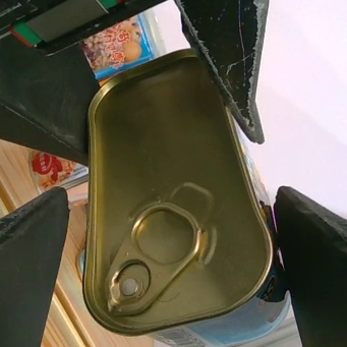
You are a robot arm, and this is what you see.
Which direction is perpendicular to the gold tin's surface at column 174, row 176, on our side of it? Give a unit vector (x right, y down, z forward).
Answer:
[-0.35, -0.48, -0.80]
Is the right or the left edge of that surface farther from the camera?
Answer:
Left
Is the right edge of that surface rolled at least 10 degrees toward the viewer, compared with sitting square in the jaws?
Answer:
Yes
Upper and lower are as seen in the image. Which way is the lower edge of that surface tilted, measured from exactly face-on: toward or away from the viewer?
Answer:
Toward
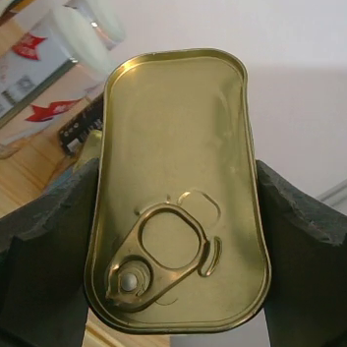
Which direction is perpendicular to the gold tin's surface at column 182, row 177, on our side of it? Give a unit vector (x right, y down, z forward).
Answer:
[-0.13, -0.42, -0.90]
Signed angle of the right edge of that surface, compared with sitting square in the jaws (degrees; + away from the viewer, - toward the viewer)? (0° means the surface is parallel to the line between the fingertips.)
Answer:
-7
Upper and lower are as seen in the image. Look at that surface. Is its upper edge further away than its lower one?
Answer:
Yes
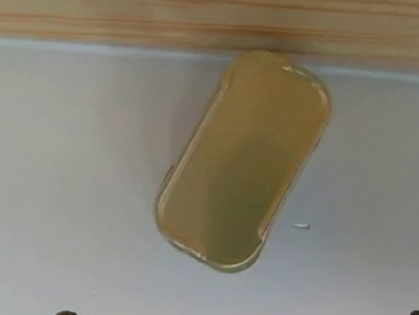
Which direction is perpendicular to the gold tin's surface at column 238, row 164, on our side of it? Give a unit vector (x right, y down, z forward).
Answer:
[-0.06, -0.20, -0.98]
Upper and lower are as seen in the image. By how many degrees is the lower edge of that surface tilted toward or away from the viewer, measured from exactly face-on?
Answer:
Toward by 11 degrees
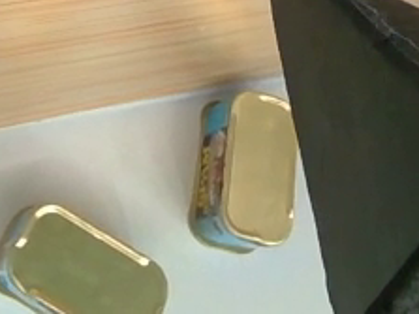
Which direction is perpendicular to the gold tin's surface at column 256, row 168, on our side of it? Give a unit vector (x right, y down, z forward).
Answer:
[0.37, -0.17, -0.92]
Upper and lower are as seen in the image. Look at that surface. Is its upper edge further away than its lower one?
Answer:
Yes
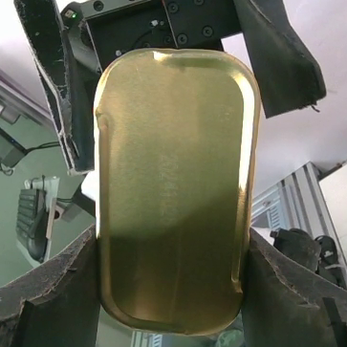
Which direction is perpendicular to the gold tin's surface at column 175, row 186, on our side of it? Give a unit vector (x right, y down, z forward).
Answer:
[-0.07, 0.17, -0.98]
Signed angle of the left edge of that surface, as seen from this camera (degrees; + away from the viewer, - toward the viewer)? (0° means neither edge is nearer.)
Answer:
4
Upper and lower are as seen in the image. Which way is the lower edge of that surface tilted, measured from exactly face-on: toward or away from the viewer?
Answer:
Away
